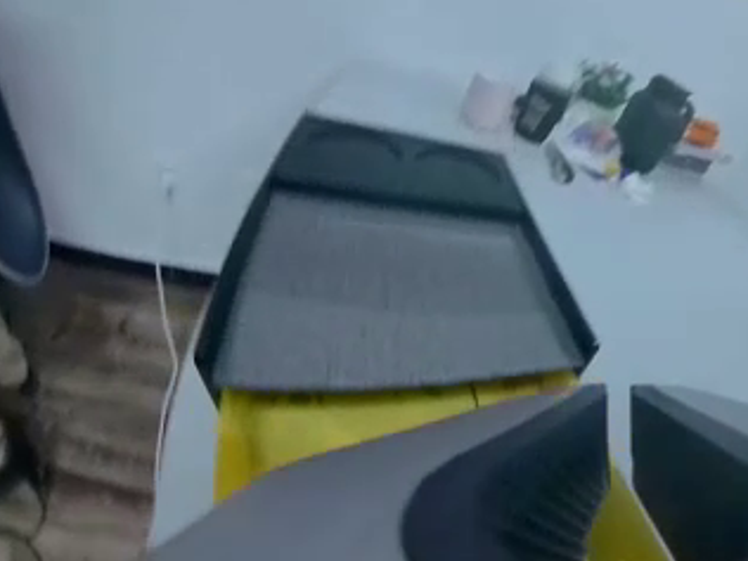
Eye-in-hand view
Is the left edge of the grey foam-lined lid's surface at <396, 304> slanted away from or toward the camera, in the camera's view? toward
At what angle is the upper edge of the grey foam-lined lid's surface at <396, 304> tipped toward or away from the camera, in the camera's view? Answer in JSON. {"direction": "away", "degrees": 41}
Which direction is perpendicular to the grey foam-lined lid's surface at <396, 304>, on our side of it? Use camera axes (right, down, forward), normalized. [0.08, -0.69, -0.72]
